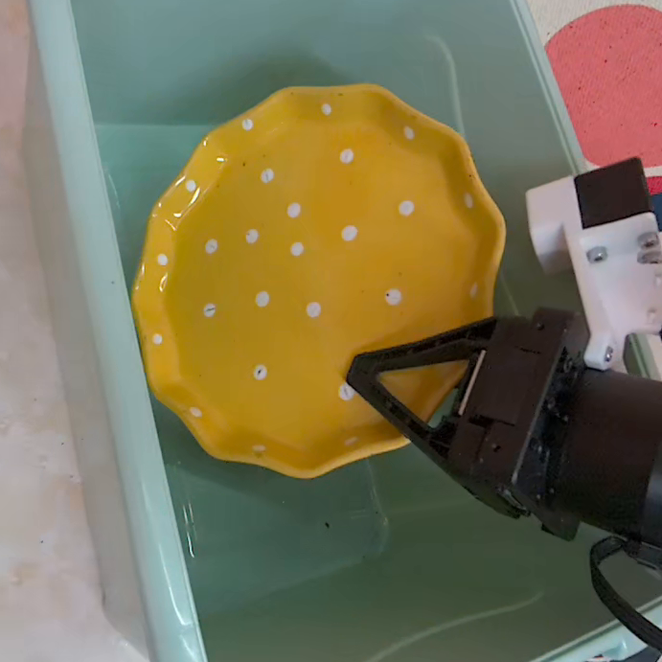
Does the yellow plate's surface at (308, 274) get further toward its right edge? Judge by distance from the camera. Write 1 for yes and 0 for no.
0
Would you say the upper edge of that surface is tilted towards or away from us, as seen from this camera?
Away
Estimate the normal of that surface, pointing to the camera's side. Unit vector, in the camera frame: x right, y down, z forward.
x=-0.15, y=-0.13, z=-0.98
